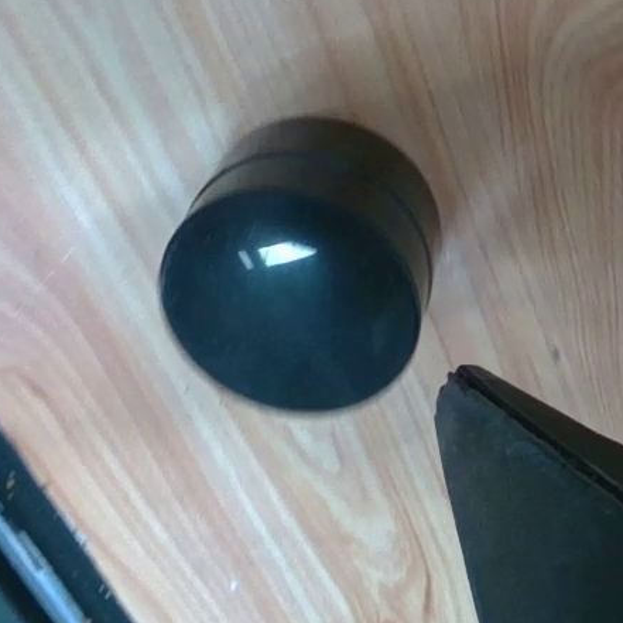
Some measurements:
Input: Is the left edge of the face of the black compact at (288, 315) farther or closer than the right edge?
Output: Farther.
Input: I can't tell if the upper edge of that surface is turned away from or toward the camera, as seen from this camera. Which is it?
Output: Toward.
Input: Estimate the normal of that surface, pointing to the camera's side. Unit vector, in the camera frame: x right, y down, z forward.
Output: (-0.19, 0.52, -0.84)
